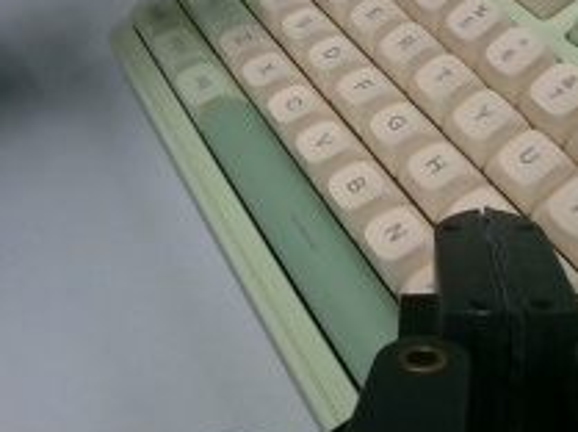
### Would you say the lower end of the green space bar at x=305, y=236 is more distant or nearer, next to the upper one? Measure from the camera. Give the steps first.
Ends: lower x=392, y=361; upper x=216, y=105
Axis, upper to lower (right, down, forward): [0.43, 0.65, -0.63]
Result: Nearer.

